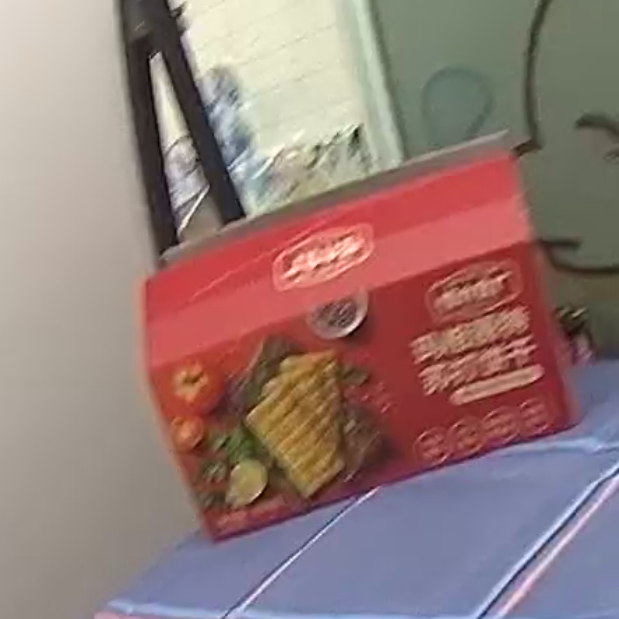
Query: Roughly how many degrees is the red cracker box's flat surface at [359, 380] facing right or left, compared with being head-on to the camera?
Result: Left by 7 degrees.
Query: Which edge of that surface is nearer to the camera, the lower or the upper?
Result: Upper.
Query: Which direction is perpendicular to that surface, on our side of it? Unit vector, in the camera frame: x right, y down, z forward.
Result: x=-0.18, y=0.19, z=-0.97
